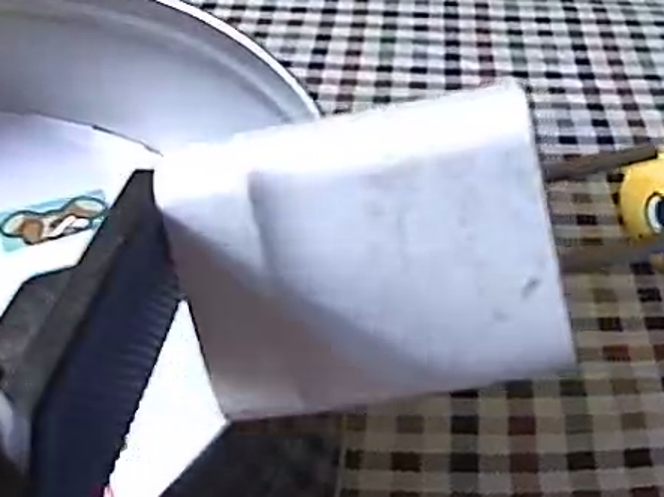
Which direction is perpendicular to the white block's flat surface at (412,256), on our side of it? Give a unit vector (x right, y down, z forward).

x=-0.15, y=0.08, z=-0.99

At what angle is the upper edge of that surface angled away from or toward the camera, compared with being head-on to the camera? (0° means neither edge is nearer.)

5° toward

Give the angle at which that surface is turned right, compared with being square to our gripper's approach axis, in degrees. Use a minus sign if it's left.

-4

